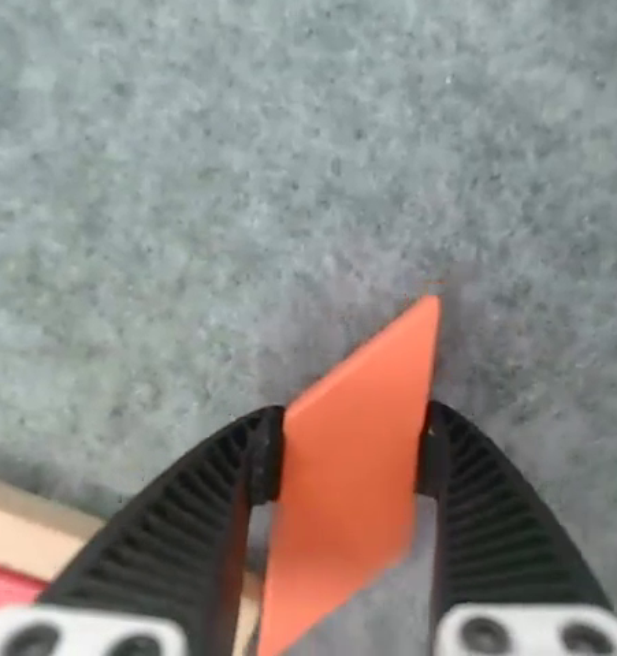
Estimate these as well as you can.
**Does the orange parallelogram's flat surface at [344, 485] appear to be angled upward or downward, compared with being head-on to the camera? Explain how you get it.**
Normal (right, down, forward): (0.06, 0.24, -0.97)
Result: down

